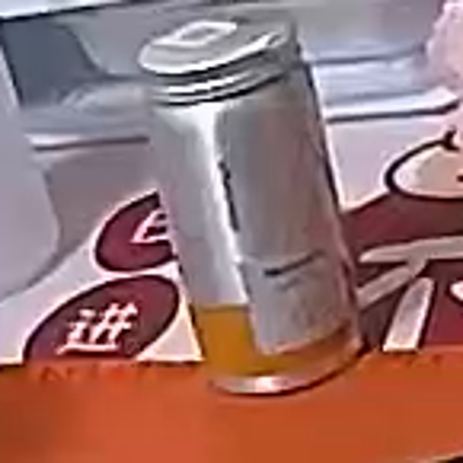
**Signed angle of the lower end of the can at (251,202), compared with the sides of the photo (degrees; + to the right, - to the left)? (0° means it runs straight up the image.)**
10

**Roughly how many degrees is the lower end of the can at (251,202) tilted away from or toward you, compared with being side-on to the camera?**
21 degrees away

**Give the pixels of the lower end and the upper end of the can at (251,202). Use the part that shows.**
(285,391) and (221,14)

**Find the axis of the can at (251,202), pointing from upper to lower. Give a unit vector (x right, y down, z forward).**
(0.18, 0.91, 0.37)

